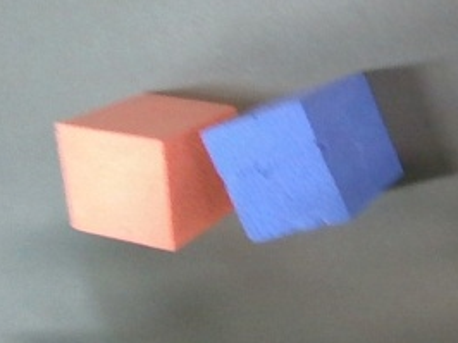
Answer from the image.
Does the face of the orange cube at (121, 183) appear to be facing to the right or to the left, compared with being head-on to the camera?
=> To the left
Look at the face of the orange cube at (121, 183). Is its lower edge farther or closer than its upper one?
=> Farther
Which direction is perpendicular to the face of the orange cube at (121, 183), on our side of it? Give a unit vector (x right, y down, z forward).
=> [-0.57, 0.32, -0.76]
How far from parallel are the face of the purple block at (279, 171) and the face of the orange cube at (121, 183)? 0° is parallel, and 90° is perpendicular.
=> 2 degrees
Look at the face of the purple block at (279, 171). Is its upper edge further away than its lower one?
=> No
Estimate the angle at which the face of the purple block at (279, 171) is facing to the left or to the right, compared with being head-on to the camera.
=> To the left by 34 degrees
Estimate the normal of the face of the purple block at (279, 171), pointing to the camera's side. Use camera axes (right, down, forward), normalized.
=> [-0.57, 0.35, -0.74]
